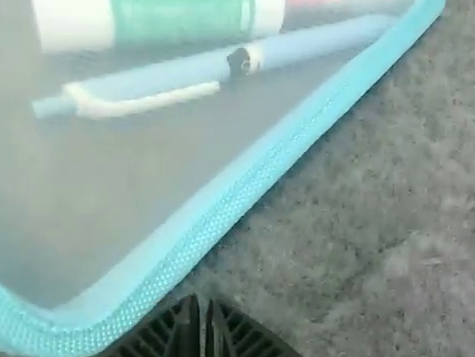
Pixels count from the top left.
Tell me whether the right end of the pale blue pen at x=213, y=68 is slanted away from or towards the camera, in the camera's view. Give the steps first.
Ends: right x=395, y=19; left x=35, y=115
Axis, left to right (right, down, forward): x=0.88, y=-0.31, z=0.37
Result: away
